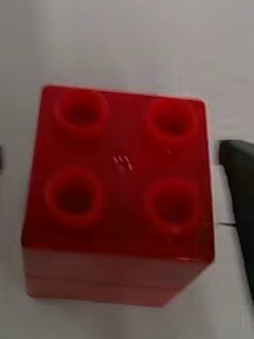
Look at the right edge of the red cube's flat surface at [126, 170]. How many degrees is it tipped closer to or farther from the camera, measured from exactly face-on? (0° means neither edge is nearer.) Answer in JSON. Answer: {"direction": "farther", "degrees": 8}
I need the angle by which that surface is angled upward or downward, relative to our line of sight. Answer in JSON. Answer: {"direction": "up", "degrees": 20}
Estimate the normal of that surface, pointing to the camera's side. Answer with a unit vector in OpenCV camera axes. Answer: [0.12, -0.34, -0.93]
